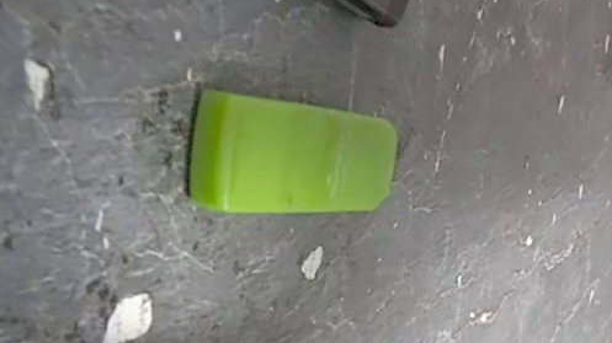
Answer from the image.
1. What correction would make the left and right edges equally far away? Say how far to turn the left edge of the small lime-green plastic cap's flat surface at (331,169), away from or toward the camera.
Turn it away from the camera by 59 degrees
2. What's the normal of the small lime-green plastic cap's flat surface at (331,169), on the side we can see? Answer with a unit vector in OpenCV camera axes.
x=0.83, y=0.16, z=-0.54
